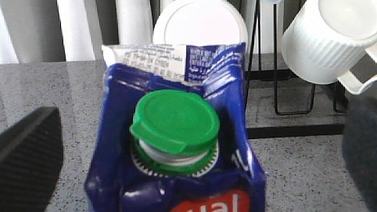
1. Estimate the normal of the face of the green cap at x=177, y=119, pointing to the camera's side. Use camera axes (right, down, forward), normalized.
(0.21, -0.76, -0.61)
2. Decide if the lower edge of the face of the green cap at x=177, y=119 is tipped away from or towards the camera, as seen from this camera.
towards
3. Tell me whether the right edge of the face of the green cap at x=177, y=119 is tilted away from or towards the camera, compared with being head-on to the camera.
away
